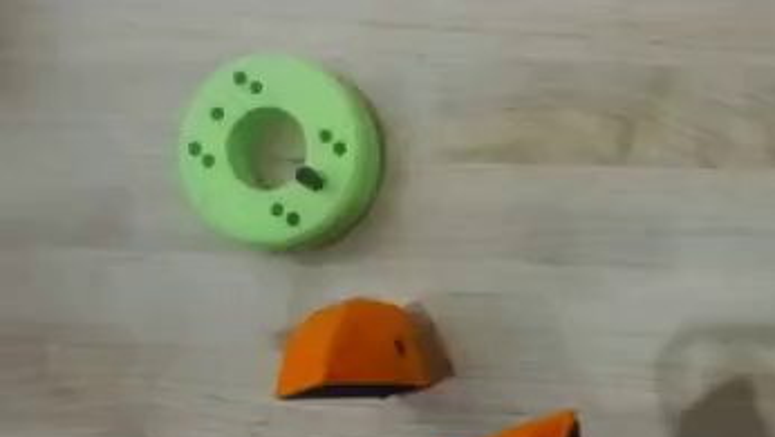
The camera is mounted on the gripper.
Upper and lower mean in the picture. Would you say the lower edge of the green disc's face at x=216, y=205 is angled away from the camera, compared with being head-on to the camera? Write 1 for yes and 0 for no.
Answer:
0
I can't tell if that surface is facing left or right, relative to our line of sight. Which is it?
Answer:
Left
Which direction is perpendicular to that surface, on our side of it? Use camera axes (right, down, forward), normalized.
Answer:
(-0.44, -0.18, -0.88)
